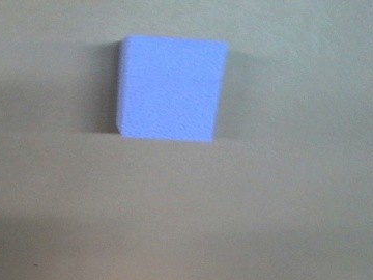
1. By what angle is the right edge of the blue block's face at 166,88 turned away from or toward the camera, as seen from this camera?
10° away from the camera.
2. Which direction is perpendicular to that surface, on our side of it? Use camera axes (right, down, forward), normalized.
(0.21, 0.18, -0.96)
